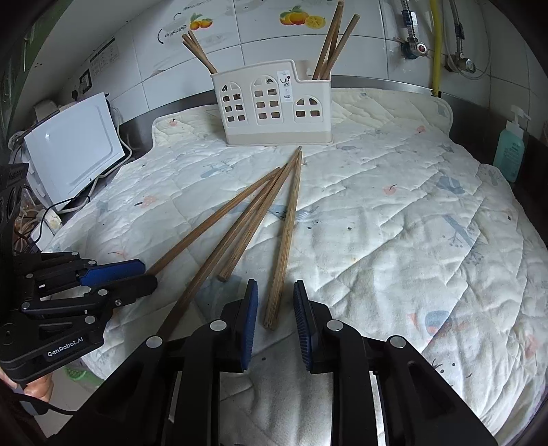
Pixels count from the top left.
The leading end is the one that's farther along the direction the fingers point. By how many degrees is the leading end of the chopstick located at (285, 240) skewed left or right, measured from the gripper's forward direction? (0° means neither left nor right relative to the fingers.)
11° right.
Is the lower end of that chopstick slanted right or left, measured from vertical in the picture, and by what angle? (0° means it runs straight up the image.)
10° left.
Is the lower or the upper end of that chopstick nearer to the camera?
The lower end.
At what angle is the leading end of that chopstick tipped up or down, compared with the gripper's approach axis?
29° up.
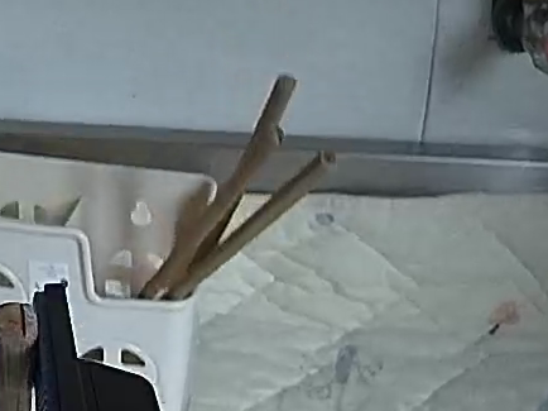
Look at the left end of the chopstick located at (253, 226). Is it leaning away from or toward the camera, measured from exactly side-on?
Away from the camera.
